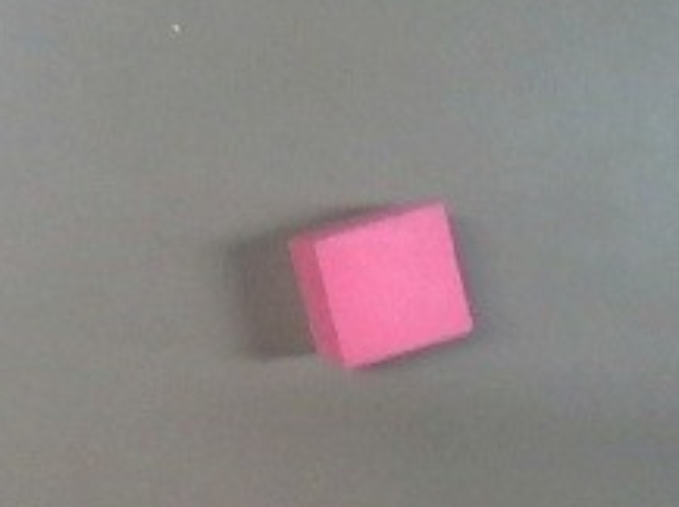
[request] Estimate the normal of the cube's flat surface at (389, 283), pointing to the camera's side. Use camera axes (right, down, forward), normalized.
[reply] [0.20, 0.02, -0.98]
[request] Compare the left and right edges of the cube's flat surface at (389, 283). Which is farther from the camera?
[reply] The right edge
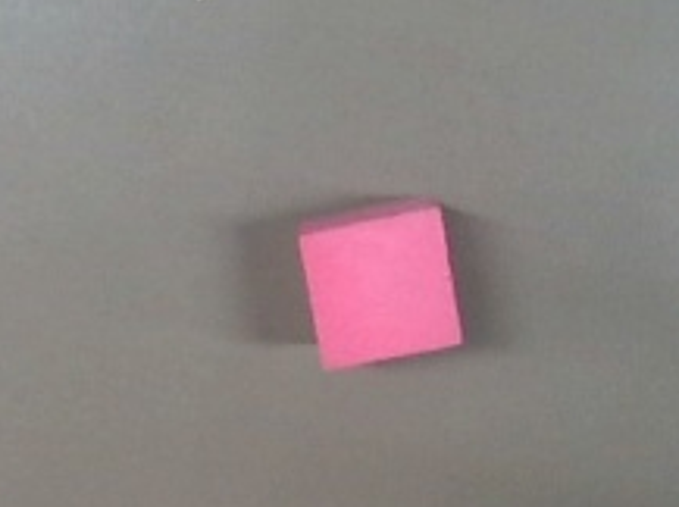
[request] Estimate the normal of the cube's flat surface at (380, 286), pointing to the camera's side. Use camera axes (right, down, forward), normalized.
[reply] [0.01, 0.10, -0.99]
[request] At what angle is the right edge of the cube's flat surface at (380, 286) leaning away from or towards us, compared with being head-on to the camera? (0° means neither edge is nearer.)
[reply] 2 degrees away from us
